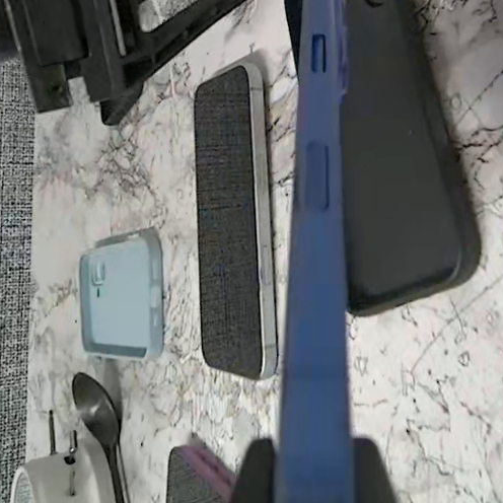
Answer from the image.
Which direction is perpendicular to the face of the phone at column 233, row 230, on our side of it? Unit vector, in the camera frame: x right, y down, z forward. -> (-0.87, 0.06, -0.49)
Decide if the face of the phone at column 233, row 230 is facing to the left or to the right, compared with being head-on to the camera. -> To the left
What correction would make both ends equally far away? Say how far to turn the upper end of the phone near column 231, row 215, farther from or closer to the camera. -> Turn it 3 degrees closer to the camera
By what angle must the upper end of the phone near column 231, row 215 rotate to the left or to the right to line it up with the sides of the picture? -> Turn it 3 degrees to the right
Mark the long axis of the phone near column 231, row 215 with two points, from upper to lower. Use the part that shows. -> column 224, row 60 and column 239, row 380
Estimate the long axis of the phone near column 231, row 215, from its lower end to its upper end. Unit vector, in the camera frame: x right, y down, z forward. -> (-0.07, -1.00, 0.00)
